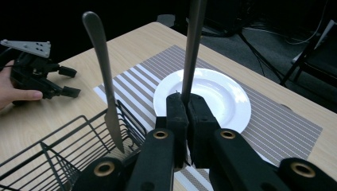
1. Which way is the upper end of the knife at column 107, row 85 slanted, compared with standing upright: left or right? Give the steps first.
Ends: upper column 97, row 11; lower column 117, row 154
Axis, lower to upper (right, down, forward): [0.07, -0.82, -0.56]
Up: [0.00, -0.65, -0.76]
Result: right
